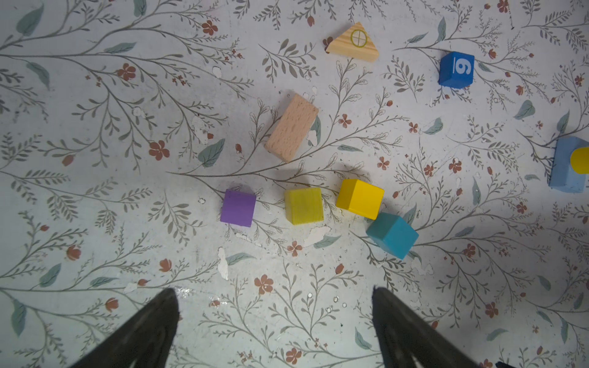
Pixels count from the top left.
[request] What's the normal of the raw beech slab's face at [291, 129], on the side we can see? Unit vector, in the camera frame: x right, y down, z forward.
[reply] [0.22, 0.00, -0.97]
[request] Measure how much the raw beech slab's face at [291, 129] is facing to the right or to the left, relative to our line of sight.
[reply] Right by 12°.
